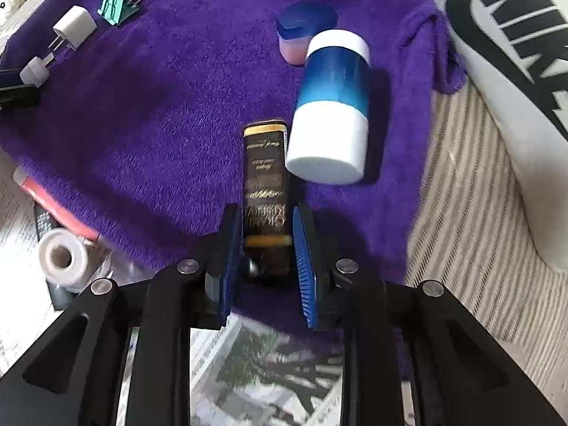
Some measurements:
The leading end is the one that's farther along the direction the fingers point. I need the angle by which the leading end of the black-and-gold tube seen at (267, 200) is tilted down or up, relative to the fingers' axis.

49 degrees up

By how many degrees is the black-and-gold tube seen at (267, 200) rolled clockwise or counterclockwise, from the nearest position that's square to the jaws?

2 degrees counterclockwise

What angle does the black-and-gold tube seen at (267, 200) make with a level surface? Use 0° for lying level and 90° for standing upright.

1 degree

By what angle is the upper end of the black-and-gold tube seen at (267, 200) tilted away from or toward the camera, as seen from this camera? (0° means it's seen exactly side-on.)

15 degrees away from the camera

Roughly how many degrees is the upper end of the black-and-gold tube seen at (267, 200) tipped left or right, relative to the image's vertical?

2 degrees left

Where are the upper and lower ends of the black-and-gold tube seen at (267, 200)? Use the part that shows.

(265, 120) and (269, 279)

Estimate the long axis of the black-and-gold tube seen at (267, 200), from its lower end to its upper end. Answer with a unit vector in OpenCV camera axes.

[-0.05, -0.98, 0.19]

